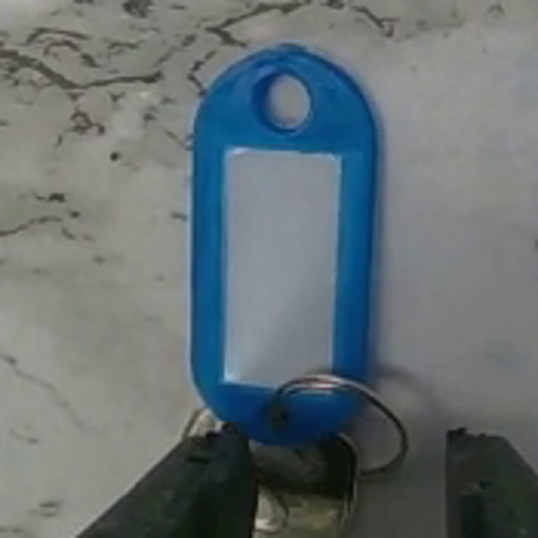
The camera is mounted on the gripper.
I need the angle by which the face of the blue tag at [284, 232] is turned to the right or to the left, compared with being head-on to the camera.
Left by 17°
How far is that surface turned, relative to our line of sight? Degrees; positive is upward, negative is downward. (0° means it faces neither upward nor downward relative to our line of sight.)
-12
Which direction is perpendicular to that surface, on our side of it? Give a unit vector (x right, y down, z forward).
(-0.29, 0.23, -0.93)
